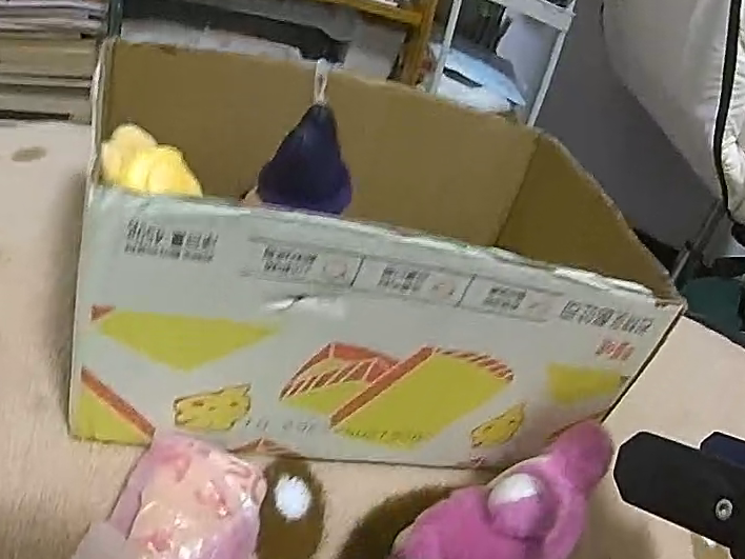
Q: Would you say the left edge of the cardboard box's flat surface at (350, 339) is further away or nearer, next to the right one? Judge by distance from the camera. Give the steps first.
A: Normal (right, down, forward): x=0.26, y=0.65, z=-0.72
Result: Nearer.
